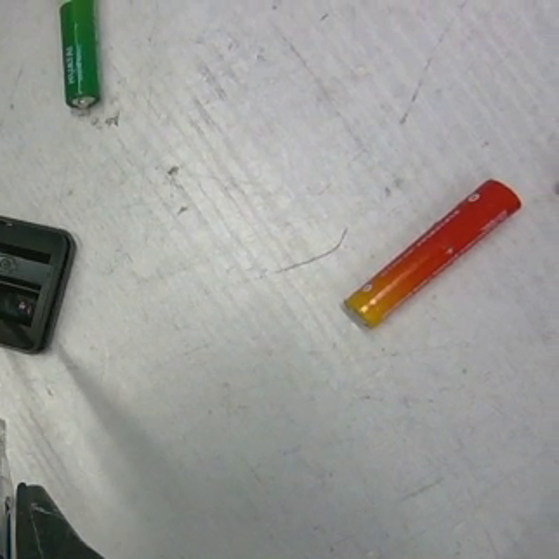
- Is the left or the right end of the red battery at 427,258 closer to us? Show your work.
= Ends: right 508,188; left 355,319
Axis, left to right (right, down, forward): (0.72, -0.69, 0.09)
Result: The left end
